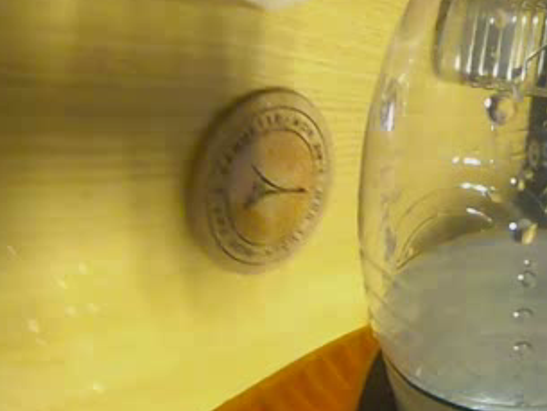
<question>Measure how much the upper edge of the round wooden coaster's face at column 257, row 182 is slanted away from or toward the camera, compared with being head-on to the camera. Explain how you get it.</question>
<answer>Normal (right, down, forward): [0.68, 0.23, -0.70]
Result: 16 degrees toward</answer>
